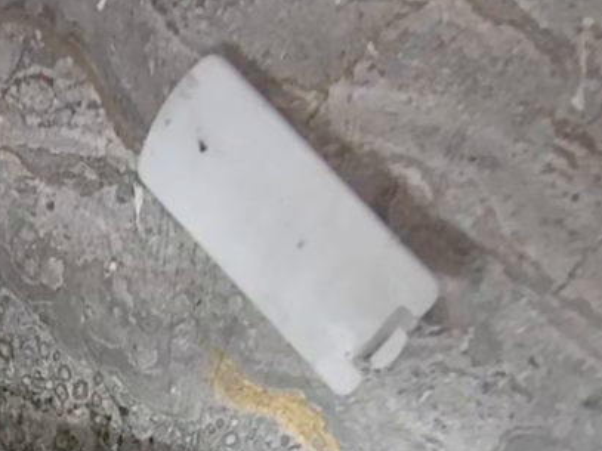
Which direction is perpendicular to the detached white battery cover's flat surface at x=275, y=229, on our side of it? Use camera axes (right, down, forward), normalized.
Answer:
[-0.37, -0.04, -0.93]
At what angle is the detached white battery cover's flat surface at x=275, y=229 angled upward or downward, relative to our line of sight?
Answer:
up by 2 degrees
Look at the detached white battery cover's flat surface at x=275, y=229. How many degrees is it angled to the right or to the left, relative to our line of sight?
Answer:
left by 23 degrees
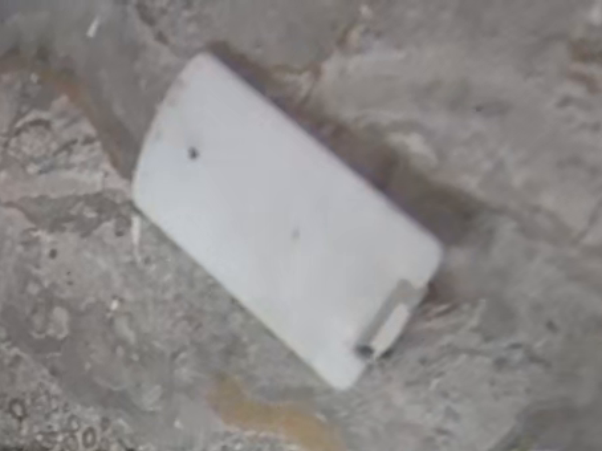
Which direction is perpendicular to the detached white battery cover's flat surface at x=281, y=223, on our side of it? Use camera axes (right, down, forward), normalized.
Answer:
[-0.44, -0.14, -0.89]
